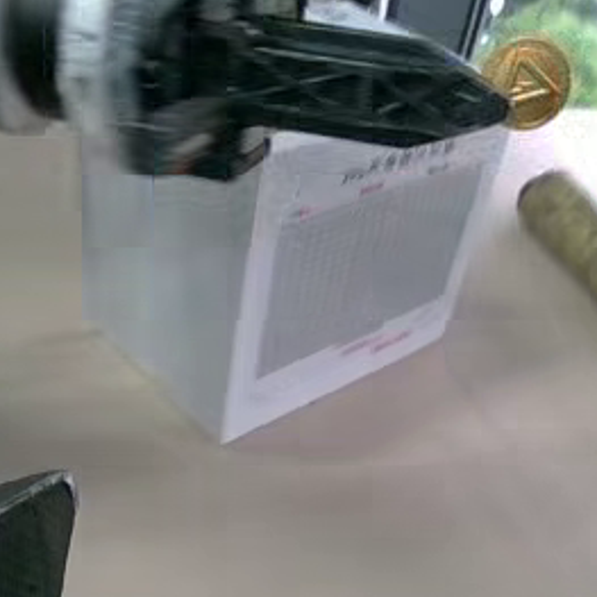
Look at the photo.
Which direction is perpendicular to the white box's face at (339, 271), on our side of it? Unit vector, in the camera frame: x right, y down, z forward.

x=0.69, y=0.43, z=-0.58

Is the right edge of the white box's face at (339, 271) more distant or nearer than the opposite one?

More distant

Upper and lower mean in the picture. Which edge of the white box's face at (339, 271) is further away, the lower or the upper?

Lower

